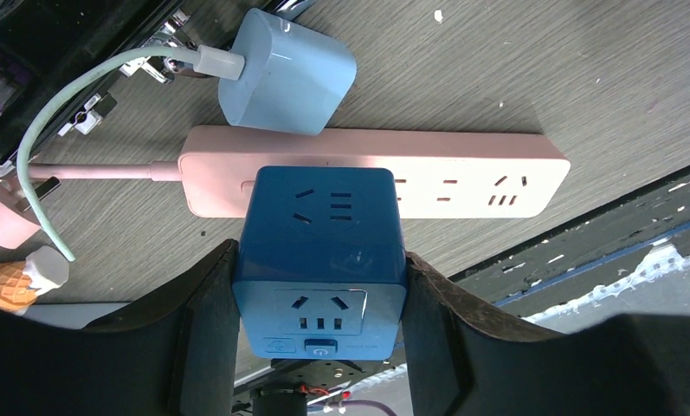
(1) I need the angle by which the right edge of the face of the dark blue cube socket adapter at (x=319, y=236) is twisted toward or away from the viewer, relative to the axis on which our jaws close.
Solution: 0 deg
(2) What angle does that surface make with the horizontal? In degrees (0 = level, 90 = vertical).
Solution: 88 deg
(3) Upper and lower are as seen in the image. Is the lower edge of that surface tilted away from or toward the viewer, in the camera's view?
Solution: toward the viewer
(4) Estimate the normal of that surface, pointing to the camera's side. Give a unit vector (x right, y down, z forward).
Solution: x=0.03, y=-0.69, z=-0.72
